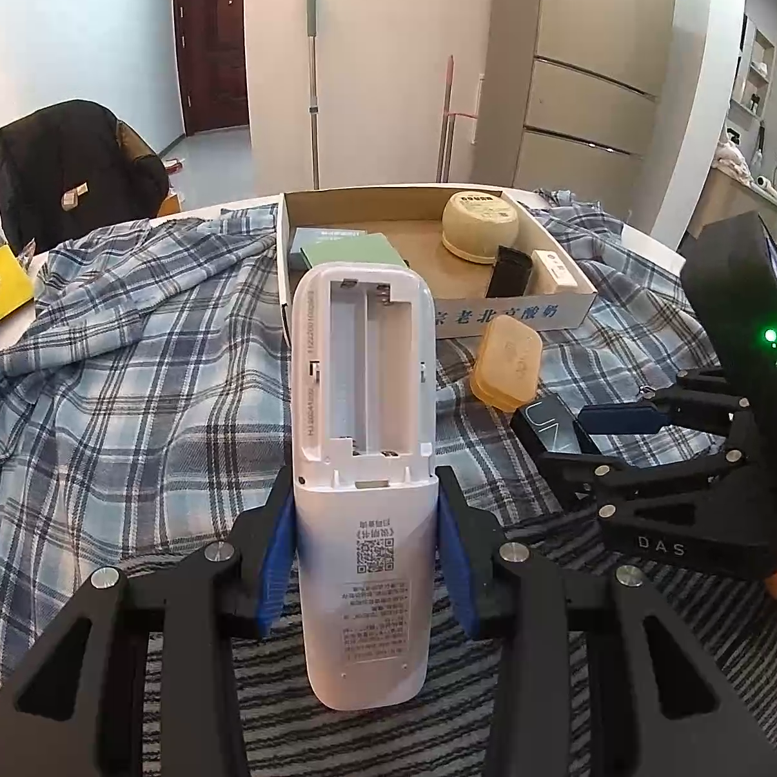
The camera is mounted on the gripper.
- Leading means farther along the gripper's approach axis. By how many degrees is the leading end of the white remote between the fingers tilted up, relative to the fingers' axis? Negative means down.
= 63
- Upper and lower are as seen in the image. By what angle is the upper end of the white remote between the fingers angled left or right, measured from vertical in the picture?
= 1° left.
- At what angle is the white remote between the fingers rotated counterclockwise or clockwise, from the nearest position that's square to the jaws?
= 1° counterclockwise.
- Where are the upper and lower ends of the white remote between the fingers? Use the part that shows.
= (363, 261) and (369, 711)
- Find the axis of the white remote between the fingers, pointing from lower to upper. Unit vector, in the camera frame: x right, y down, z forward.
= x=-0.02, y=-0.99, z=0.16
